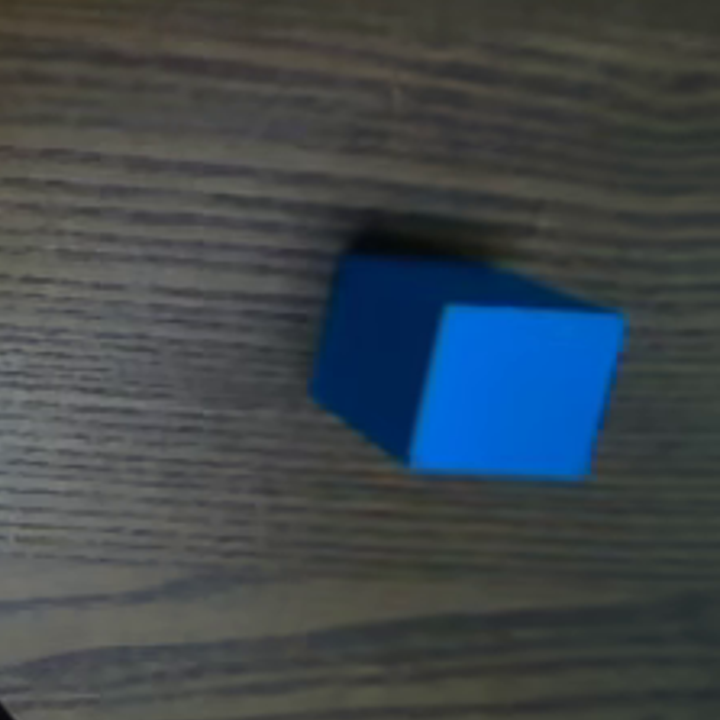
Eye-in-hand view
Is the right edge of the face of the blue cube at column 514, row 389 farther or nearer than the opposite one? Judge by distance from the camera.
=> Farther
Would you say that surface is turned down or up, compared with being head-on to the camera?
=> Down
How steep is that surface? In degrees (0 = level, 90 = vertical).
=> 4°
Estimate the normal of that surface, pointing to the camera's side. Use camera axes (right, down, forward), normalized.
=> x=0.46, y=0.31, z=-0.83
